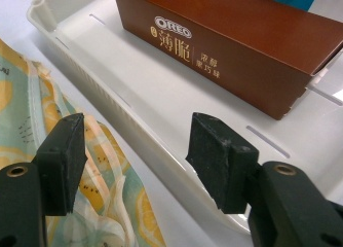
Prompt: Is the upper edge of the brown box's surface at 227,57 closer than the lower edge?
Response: yes

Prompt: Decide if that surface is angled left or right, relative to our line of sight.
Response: left

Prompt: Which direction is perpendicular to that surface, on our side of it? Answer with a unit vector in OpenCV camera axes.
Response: (-0.67, 0.66, -0.34)

